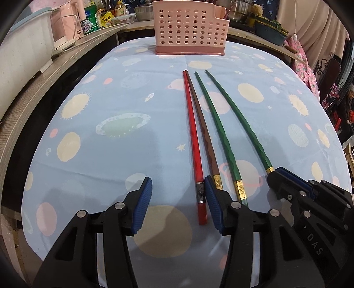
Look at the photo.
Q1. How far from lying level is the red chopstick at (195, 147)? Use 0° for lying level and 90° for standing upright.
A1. 0 deg

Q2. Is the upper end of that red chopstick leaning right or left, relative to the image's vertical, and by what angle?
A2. 7 deg left

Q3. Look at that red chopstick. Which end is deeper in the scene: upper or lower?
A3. Upper

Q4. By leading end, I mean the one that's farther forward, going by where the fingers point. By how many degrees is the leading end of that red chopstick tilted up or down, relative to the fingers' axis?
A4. 44 deg up

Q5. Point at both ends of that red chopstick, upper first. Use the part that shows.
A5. (184, 70) and (202, 225)

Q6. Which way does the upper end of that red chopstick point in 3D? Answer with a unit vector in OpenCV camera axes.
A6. [-0.04, -0.86, 0.51]

